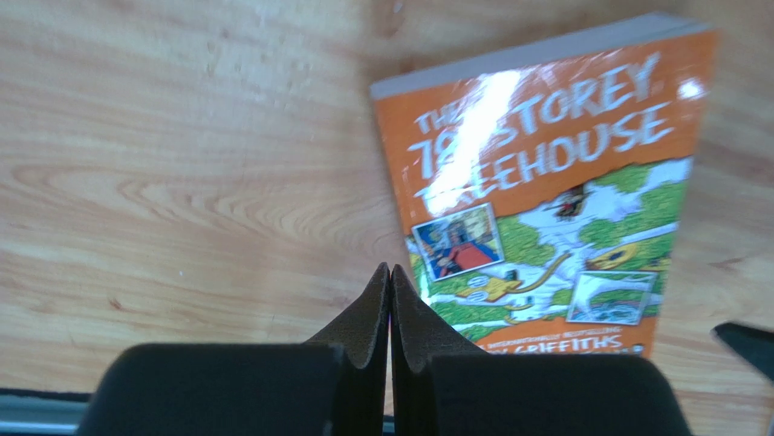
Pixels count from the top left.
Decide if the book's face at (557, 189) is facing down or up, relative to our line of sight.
Down
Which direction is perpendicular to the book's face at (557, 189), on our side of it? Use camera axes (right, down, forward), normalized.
[-0.03, 0.53, -0.85]
